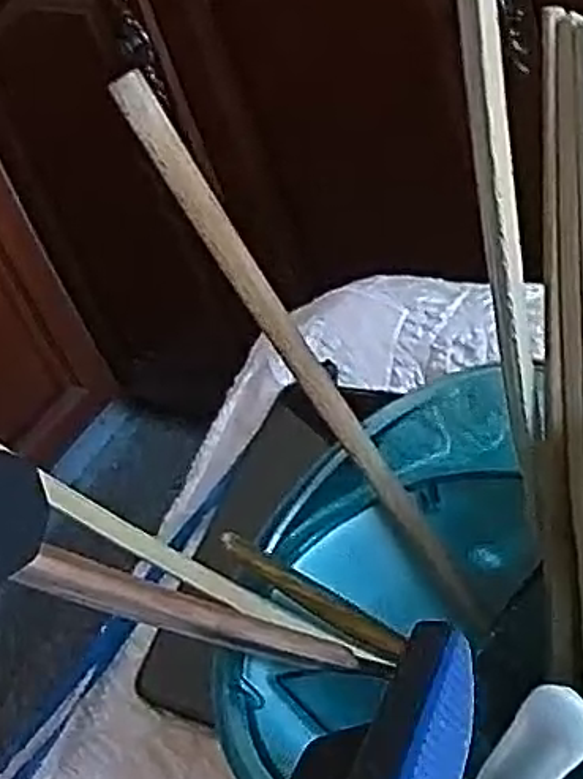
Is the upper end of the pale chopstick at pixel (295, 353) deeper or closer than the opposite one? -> Closer
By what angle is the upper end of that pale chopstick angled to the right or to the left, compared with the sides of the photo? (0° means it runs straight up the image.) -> 33° to the left
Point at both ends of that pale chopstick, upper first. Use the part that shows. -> (123, 73) and (485, 625)
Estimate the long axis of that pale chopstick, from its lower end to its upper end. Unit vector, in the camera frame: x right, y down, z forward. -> x=-0.53, y=-0.77, z=-0.36
